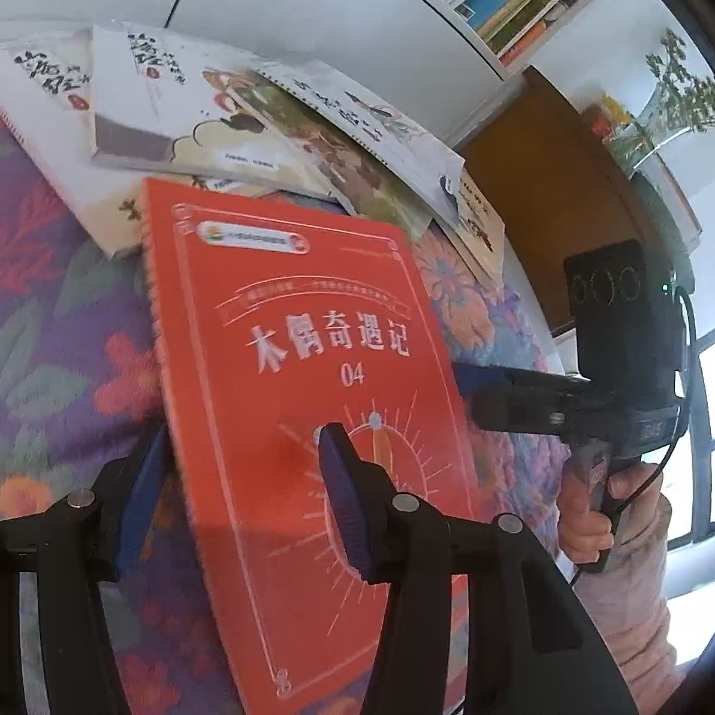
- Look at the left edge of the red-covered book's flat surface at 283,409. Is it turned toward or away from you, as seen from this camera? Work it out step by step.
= Normal (right, down, forward): (0.68, -0.31, -0.66)
Result: toward
